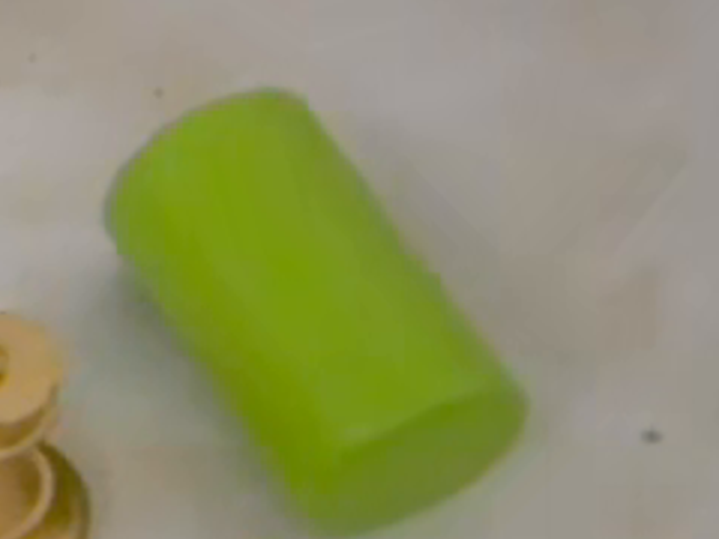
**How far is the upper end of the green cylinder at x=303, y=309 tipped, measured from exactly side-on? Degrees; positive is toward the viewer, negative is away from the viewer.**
-24

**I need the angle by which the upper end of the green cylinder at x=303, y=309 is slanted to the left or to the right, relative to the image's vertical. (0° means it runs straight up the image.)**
to the left by 34 degrees

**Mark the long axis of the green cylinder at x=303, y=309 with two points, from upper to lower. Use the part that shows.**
x=176, y=121 and x=434, y=504

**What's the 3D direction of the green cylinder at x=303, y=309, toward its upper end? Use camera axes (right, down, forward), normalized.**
[-0.49, -0.77, 0.40]

